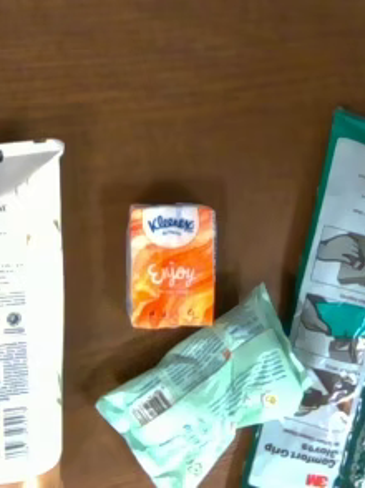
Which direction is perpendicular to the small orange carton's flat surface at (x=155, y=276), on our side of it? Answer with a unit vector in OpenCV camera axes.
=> [-0.07, 0.09, -0.99]
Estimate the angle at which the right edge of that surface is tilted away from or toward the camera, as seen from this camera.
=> Toward by 7 degrees
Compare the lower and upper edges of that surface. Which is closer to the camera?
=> Upper
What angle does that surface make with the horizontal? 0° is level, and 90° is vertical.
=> 13 degrees
